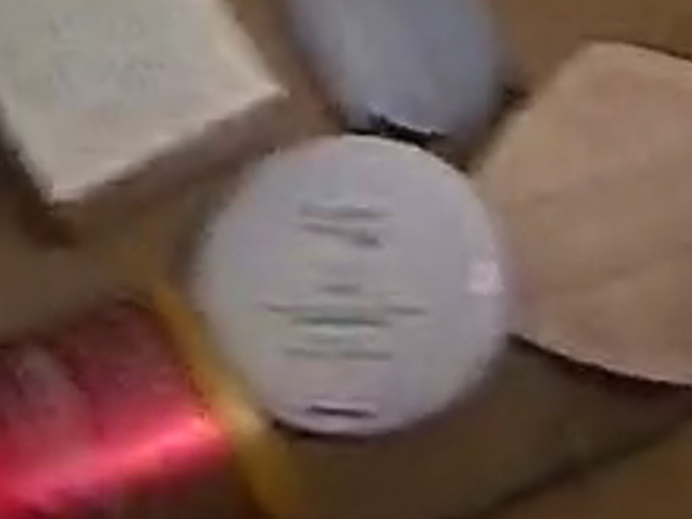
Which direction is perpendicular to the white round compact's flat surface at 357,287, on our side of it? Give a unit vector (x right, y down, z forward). x=-0.05, y=-0.09, z=-1.00
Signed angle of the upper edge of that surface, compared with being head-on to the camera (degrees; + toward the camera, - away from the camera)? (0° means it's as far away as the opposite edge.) -4
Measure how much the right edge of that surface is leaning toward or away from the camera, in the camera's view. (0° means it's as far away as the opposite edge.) Toward the camera by 2 degrees
